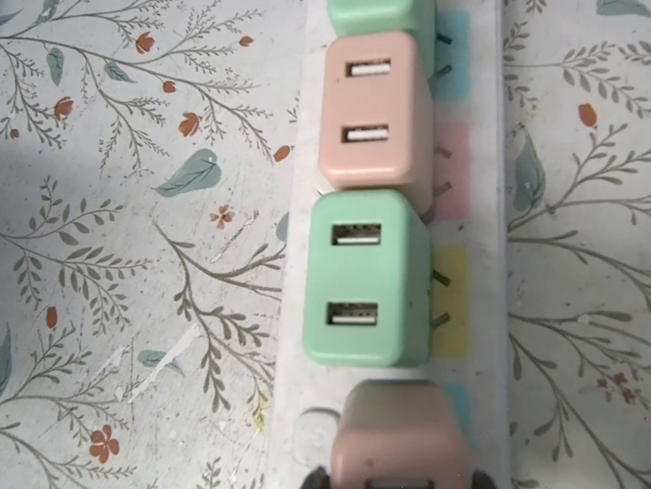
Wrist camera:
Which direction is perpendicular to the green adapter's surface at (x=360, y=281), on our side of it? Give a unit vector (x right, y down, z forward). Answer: x=-0.35, y=-0.22, z=-0.91
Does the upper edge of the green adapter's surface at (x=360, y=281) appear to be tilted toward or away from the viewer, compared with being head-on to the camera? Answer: Away
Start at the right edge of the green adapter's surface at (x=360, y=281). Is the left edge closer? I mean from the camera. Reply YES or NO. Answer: NO
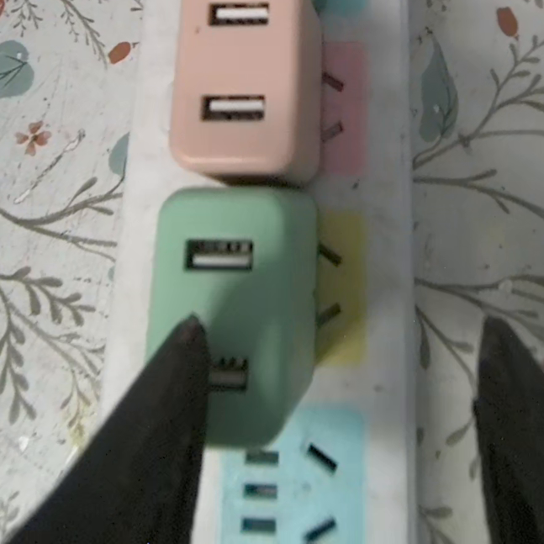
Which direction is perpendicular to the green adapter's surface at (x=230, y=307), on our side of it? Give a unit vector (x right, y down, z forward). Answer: x=-0.17, y=0.10, z=-0.98
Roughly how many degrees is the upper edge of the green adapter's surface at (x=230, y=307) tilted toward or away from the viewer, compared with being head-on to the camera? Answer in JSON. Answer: {"direction": "toward", "degrees": 8}
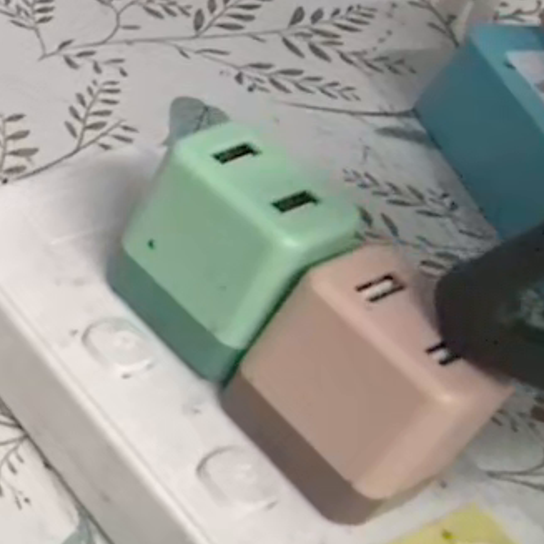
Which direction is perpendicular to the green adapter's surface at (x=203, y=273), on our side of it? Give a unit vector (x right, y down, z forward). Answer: x=-0.62, y=0.29, z=-0.73
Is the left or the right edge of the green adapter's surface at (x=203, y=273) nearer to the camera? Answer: Right
